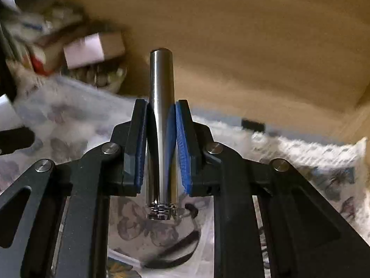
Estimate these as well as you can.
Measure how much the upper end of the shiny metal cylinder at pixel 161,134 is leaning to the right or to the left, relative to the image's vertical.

0°

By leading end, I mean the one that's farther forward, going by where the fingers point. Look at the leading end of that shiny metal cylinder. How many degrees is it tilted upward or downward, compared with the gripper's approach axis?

up by 37°

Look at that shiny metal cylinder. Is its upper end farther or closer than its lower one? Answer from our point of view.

farther

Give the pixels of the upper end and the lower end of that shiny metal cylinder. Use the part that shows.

160,48 and 161,219

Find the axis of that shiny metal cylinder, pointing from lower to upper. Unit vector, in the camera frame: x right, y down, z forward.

[-0.05, -0.96, 0.26]

